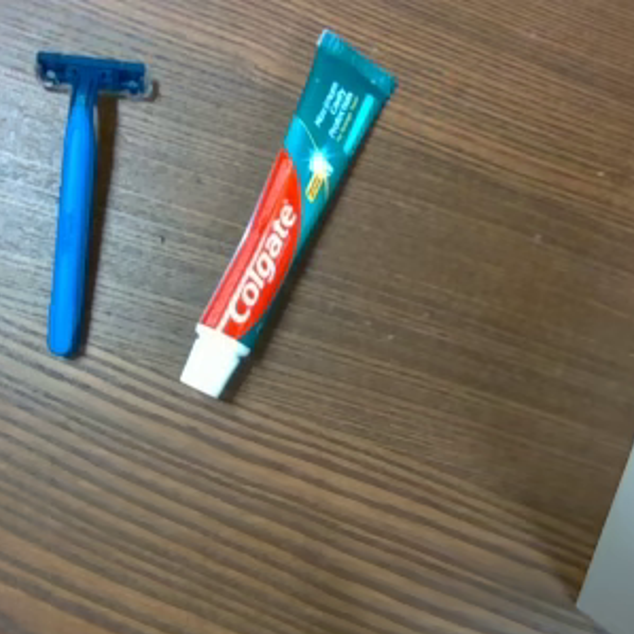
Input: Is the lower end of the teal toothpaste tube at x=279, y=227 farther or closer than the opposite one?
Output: Closer.
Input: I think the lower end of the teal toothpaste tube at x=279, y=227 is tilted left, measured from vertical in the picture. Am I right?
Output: Yes.
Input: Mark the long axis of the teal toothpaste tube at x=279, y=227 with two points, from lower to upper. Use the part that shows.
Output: x=200, y=390 and x=365, y=50
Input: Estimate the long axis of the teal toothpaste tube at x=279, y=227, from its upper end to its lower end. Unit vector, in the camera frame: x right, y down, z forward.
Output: [-0.42, 0.89, -0.18]
